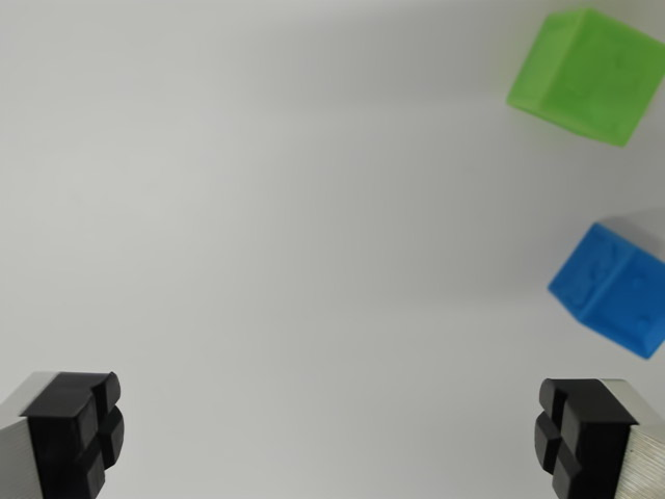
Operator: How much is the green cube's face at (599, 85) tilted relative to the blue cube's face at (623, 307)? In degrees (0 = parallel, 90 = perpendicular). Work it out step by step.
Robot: Normal (right, down, forward): (0.00, 0.29, -0.96)
Other normal: (-0.02, 0.28, -0.96)
Result: 1°
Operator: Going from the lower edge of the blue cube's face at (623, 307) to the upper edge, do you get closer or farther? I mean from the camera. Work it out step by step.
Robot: Normal (right, down, forward): (-0.02, 0.28, -0.96)
Result: Closer
